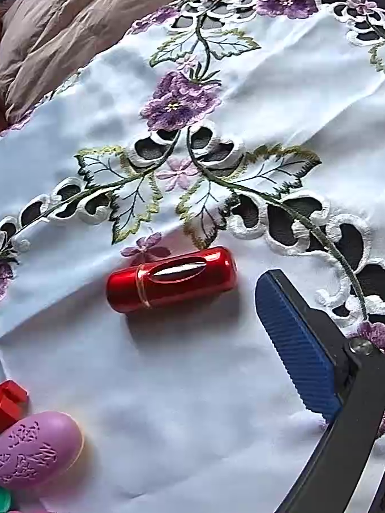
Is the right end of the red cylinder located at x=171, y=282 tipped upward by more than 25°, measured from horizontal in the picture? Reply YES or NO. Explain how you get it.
Ends: right x=234, y=263; left x=107, y=298
Result: NO
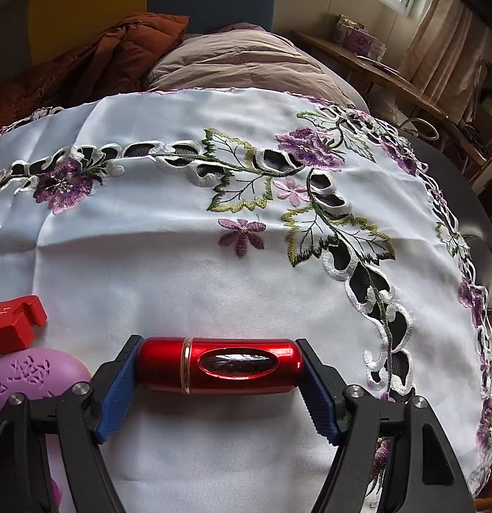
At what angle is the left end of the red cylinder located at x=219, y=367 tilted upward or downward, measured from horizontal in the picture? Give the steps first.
Ends: left x=136, y=360; right x=302, y=367
Result: up by 3°
